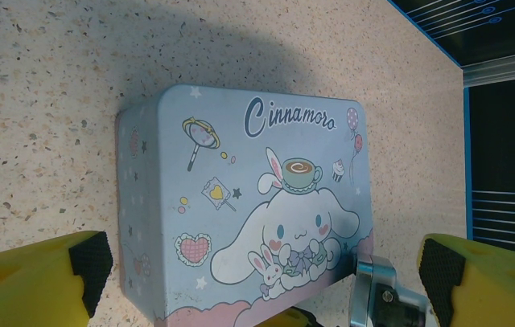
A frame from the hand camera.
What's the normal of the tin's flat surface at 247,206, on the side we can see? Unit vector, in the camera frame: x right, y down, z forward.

(0.63, -0.01, -0.77)

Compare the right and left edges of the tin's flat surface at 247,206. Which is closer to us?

the left edge

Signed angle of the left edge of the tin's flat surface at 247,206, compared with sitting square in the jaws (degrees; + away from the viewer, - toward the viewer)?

-41

